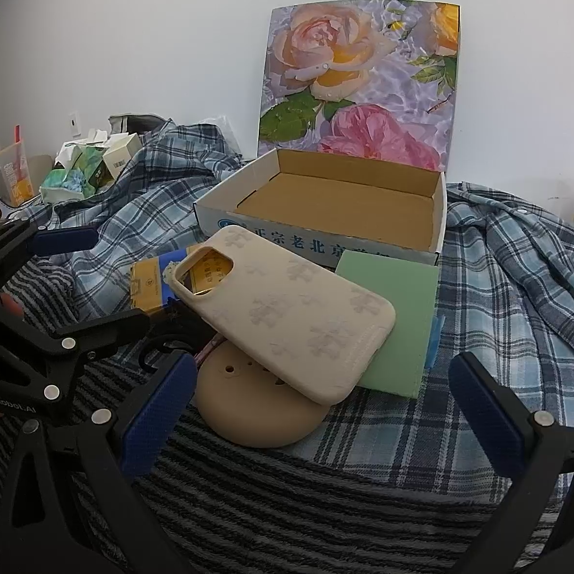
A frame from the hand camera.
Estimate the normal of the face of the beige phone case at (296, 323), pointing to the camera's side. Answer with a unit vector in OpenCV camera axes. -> x=-0.14, y=-0.59, z=-0.79
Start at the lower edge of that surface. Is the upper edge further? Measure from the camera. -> yes
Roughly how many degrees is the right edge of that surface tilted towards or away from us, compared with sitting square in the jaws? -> towards by 3°
